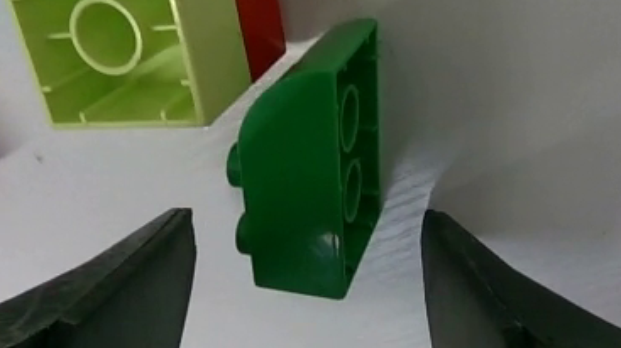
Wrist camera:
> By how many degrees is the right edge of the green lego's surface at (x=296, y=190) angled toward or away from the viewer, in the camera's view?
toward the viewer by 21°
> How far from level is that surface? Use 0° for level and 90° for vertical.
1°
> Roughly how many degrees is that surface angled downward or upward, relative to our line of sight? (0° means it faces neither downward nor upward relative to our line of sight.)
downward by 32°
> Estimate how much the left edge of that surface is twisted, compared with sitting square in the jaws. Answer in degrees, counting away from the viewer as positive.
15
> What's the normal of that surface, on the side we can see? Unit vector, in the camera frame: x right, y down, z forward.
(-0.29, 0.48, -0.83)
